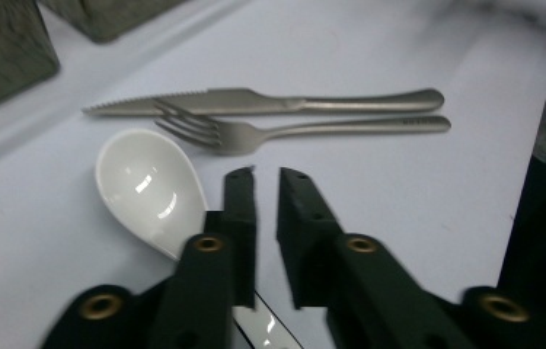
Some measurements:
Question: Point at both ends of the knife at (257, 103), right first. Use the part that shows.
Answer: (443, 104) and (82, 104)

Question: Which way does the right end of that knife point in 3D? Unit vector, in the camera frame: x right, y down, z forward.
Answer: [0.96, -0.04, 0.28]

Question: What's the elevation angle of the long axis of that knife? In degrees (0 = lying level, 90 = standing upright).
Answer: 0°.

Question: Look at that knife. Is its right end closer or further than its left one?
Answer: Further.

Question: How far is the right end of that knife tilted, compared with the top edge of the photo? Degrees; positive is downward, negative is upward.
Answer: 0

